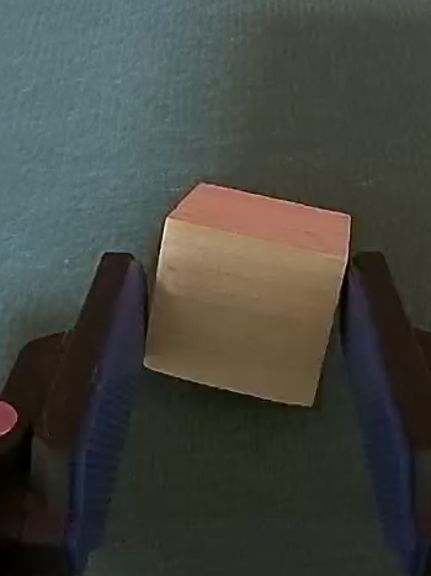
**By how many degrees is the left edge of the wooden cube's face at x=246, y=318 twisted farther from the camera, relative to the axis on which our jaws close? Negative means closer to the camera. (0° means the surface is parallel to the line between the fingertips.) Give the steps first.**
Normal (right, down, forward): x=-0.19, y=0.47, z=-0.86
Line between the fingertips: x=1.00, y=0.01, z=-0.03
Result: 9

